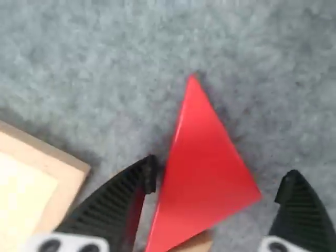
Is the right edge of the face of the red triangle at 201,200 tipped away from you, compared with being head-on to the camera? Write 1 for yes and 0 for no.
1
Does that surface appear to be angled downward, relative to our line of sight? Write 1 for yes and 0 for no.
1
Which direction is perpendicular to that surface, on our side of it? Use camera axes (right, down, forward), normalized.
x=0.08, y=0.32, z=-0.95
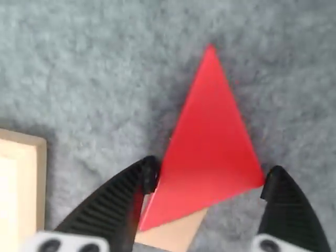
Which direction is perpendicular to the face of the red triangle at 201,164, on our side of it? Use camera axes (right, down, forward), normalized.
x=-0.03, y=0.35, z=-0.94
